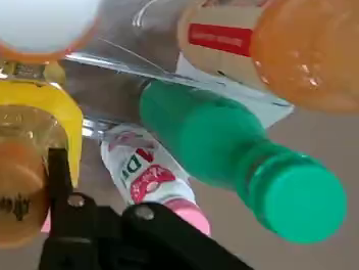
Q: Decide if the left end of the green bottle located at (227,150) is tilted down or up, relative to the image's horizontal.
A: up
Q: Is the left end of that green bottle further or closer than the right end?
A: further
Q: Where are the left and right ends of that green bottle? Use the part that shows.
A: (145,89) and (335,231)
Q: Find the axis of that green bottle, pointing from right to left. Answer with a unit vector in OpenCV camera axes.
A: x=-0.43, y=-0.37, z=0.82
